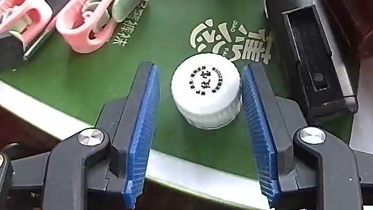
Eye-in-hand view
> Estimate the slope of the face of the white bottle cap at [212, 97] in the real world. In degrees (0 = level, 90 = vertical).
2°
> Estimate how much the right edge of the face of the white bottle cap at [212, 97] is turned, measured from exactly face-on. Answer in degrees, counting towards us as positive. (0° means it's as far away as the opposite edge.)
7
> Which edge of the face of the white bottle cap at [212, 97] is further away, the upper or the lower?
the upper edge
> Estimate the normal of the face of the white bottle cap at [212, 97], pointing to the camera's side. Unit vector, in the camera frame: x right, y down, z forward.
(-0.18, -0.33, -0.93)
